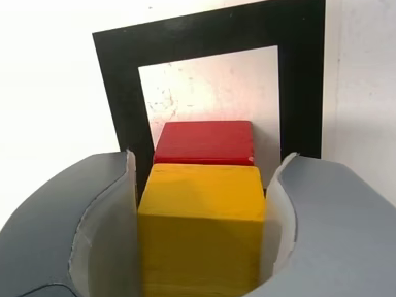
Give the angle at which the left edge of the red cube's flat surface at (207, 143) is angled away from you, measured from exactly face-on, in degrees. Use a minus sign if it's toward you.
3
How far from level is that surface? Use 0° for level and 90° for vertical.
88 deg
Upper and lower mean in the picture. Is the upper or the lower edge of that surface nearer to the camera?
lower
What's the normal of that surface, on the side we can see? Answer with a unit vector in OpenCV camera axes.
x=-0.03, y=-0.91, z=-0.40
